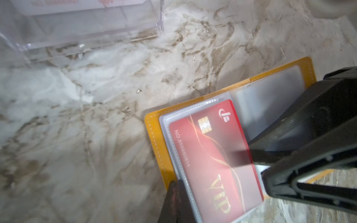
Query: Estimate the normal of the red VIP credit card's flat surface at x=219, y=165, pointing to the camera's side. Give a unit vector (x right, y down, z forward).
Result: [0.20, -0.08, -0.98]
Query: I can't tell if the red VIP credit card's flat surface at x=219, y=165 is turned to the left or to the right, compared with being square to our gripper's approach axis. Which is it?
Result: Right
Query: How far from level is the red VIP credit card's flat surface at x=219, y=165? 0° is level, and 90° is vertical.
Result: 11°
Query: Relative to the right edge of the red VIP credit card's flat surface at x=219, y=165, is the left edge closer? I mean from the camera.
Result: Yes
